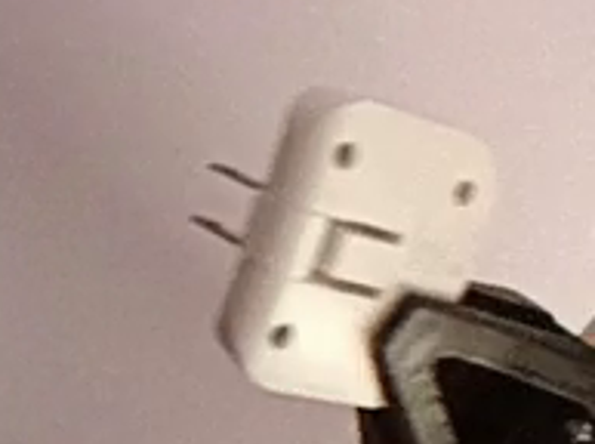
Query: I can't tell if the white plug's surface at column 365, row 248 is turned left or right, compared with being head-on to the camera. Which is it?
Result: Right
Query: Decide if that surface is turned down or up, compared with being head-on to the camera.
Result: Down
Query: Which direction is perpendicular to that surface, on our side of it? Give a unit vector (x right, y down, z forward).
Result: (0.49, 0.29, -0.82)
